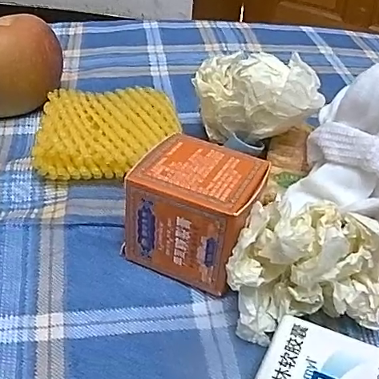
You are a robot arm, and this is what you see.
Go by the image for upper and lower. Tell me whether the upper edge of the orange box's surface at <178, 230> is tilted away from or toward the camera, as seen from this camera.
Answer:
Toward
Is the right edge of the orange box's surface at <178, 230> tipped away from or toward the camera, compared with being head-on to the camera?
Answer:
Toward
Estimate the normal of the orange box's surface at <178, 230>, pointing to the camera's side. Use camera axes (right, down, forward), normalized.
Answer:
x=-0.43, y=0.49, z=-0.76
